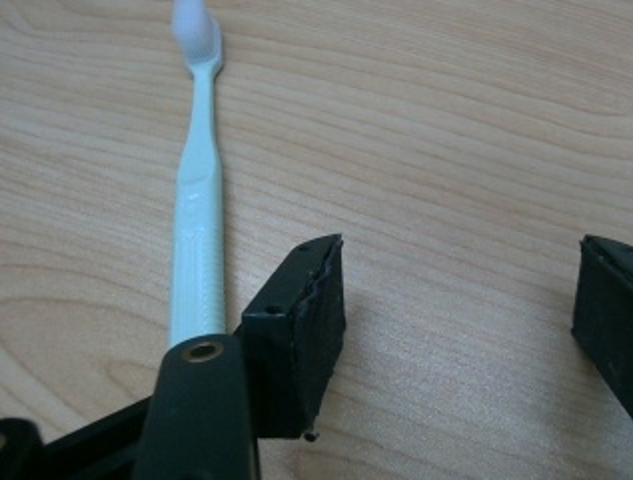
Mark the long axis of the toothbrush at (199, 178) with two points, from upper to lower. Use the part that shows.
(206, 1) and (194, 343)
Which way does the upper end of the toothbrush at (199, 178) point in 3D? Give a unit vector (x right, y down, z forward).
x=-0.11, y=-0.83, z=0.55
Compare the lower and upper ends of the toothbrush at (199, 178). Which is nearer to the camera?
The lower end.
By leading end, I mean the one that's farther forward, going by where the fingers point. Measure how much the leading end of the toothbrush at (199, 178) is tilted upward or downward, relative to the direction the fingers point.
Upward by 40 deg.
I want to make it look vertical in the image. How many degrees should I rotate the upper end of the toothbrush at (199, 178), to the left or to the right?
Turn it to the left by 2 deg.
